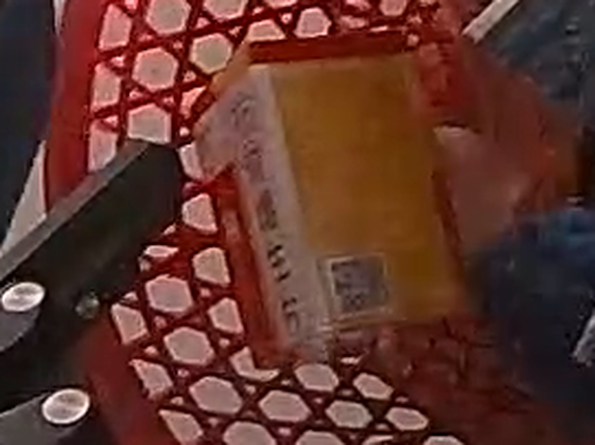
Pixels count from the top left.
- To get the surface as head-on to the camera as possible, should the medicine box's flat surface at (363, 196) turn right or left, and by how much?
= turn it left by 19 degrees
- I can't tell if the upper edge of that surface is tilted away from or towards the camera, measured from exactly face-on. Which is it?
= away
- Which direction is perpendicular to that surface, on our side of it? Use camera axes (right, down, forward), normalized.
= x=0.28, y=-0.23, z=-0.93
